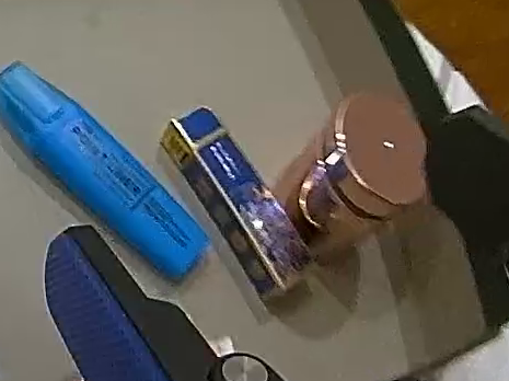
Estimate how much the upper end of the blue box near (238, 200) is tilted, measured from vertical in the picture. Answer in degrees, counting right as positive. -33
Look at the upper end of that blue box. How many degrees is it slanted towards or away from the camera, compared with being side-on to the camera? 7° away
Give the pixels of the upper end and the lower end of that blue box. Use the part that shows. (179, 112) and (292, 289)
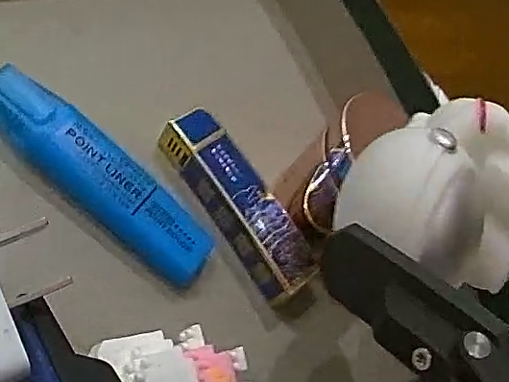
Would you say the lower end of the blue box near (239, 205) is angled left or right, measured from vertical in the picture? right
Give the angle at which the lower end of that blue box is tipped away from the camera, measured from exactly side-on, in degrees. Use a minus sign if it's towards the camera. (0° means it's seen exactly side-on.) -6
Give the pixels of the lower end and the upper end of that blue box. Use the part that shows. (299, 295) and (174, 117)
